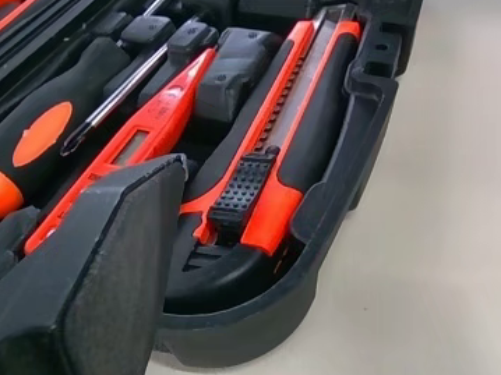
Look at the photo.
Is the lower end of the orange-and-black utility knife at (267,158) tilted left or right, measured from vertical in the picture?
left

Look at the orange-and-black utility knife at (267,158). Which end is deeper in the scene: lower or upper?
upper

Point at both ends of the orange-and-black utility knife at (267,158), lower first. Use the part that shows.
(188,319) and (344,3)

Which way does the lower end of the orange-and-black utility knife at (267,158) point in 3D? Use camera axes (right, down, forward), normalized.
(-0.35, 0.72, -0.60)

